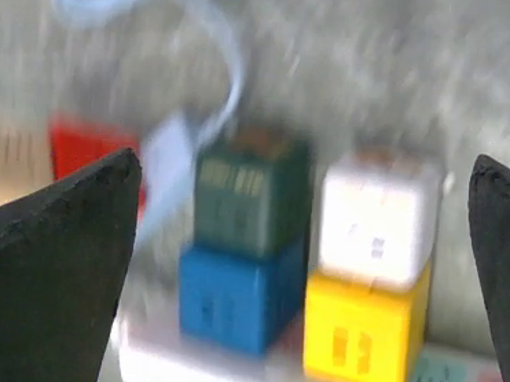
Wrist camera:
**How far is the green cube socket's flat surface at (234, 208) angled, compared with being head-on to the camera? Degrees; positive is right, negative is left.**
-32

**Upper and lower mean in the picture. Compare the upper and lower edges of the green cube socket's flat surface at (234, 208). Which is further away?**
The lower edge.

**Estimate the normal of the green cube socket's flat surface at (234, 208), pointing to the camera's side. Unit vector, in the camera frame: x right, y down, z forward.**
x=-0.48, y=0.31, z=-0.82

